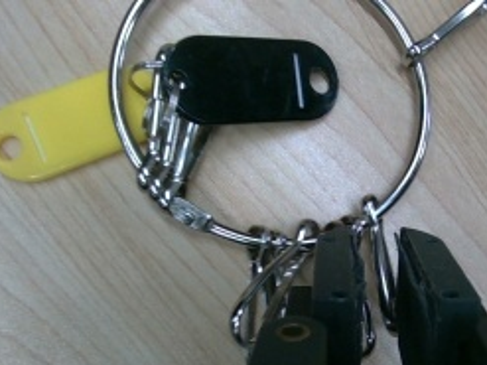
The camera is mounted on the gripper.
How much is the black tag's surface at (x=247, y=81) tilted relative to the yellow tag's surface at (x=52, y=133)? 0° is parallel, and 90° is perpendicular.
16 degrees
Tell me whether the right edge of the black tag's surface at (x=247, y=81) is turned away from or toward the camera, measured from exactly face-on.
away from the camera
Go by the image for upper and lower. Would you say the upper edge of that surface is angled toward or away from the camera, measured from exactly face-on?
away from the camera
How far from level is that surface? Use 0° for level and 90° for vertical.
14 degrees
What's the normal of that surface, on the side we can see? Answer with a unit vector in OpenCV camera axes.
x=0.15, y=-0.08, z=-0.98
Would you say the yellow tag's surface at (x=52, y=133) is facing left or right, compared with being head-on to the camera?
left
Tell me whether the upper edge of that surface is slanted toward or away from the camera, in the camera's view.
away from the camera
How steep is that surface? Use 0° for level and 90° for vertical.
2 degrees
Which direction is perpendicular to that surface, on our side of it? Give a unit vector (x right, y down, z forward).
x=-0.11, y=-0.17, z=-0.98
